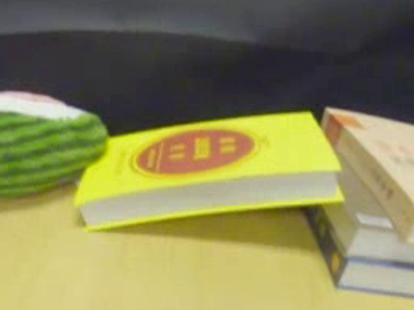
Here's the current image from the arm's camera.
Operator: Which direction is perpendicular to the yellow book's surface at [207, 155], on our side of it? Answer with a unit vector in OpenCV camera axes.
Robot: x=-0.25, y=-0.85, z=-0.47
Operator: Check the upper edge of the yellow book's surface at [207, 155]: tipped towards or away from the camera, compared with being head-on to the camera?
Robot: away
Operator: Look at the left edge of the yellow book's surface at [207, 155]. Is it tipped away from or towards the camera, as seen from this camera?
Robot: away
